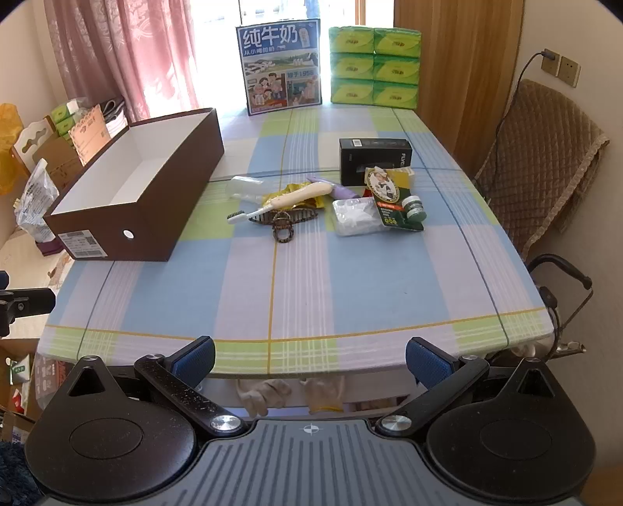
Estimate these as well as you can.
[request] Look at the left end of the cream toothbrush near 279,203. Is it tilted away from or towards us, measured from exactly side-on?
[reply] towards
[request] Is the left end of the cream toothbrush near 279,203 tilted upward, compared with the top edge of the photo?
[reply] nope
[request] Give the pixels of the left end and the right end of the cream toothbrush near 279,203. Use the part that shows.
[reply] 228,223 and 331,184
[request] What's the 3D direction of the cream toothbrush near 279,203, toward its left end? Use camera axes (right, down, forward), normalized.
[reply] [-0.88, 0.39, -0.27]
